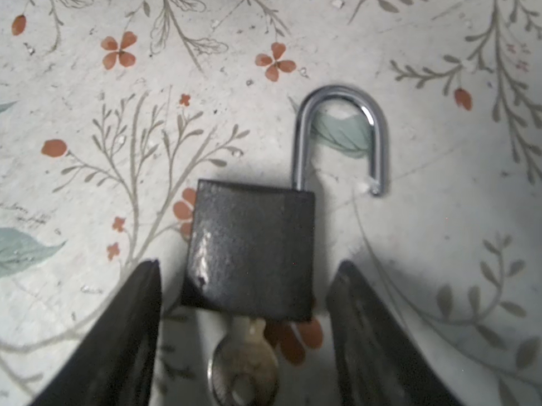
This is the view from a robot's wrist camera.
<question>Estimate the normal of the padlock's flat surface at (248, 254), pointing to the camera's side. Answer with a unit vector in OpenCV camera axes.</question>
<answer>x=0.00, y=-0.04, z=-1.00</answer>
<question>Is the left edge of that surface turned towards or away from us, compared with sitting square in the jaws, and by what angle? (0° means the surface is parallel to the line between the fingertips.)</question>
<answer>Away from us by 4 degrees</answer>
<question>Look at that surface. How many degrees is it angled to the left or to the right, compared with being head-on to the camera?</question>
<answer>To the left by 3 degrees</answer>
